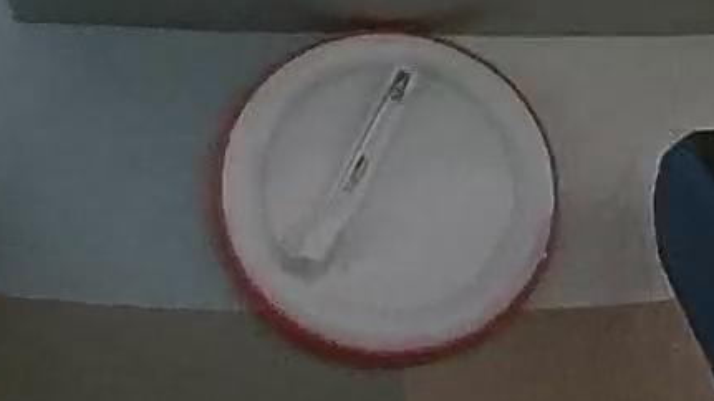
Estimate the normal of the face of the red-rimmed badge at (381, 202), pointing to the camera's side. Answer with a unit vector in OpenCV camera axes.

(0.10, -0.32, -0.94)

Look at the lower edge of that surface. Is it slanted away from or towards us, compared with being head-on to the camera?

Towards.

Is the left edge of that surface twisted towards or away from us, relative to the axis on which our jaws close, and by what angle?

Towards by 2 degrees.

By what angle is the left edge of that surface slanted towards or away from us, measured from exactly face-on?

Towards by 7 degrees.

